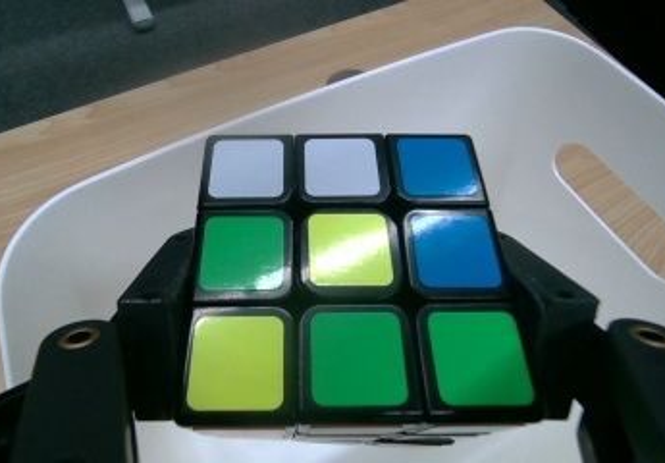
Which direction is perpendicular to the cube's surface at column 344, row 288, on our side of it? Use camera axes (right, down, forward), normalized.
(0.07, -0.51, -0.86)
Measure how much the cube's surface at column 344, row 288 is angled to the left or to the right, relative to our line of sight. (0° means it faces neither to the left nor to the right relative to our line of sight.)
6° to the right
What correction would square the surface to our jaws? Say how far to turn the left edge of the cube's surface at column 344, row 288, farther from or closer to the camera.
0°
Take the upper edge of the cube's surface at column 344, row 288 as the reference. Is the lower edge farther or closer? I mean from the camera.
closer
